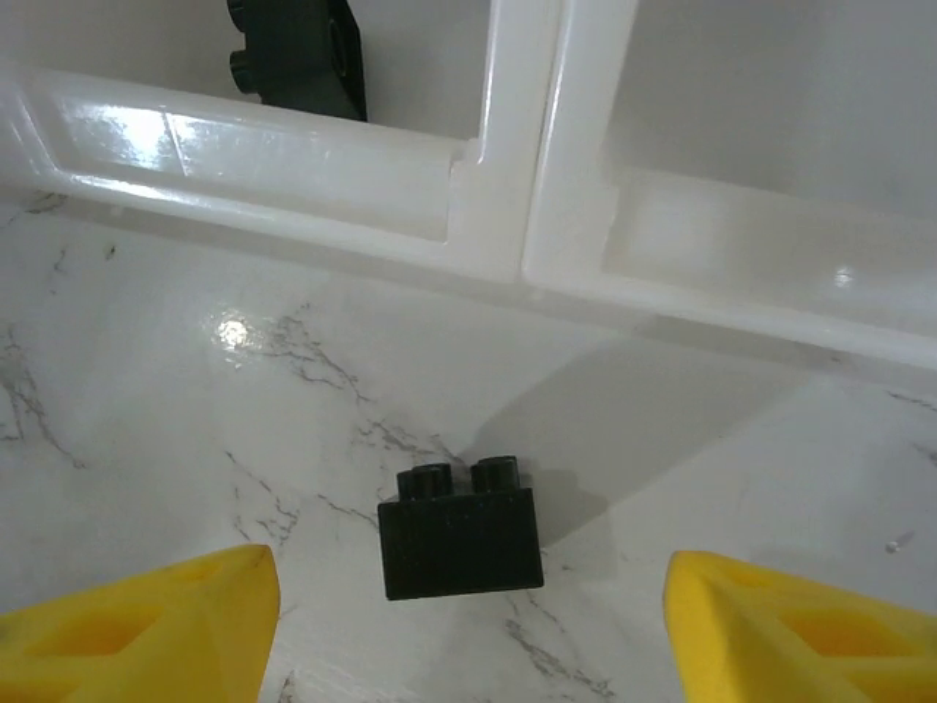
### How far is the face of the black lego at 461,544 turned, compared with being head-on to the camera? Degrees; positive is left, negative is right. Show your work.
Normal (right, down, forward): x=-0.11, y=-0.12, z=-0.99
Result: 7

